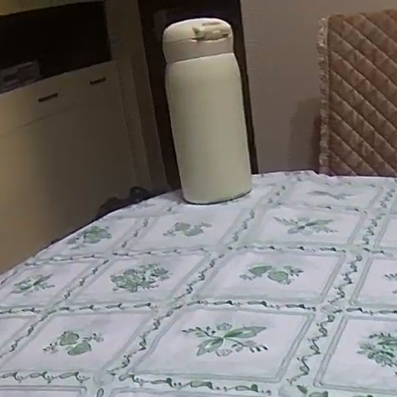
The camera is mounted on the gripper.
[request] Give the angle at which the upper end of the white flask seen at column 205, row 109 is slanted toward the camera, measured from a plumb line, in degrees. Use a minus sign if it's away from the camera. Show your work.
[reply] Ends: upper column 194, row 18; lower column 218, row 201
Axis, lower to upper (right, down, forward): x=-0.17, y=-0.95, z=-0.27
Up: x=-0.17, y=-0.95, z=-0.27
Result: 0
